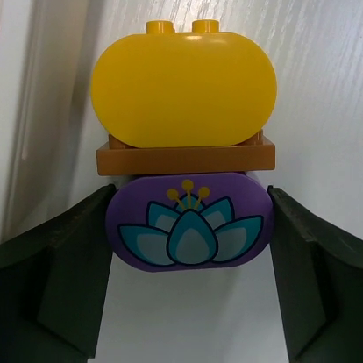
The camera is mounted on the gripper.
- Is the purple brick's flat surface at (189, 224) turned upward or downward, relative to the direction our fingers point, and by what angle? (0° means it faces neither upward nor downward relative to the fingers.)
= Up by 37°.
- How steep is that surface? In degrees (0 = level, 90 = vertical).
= 1°.
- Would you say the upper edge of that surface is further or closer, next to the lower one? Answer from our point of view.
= Closer.
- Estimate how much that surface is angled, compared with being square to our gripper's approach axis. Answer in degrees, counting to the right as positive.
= 4
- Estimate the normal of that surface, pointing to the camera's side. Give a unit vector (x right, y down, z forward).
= (-0.01, 0.31, -0.95)
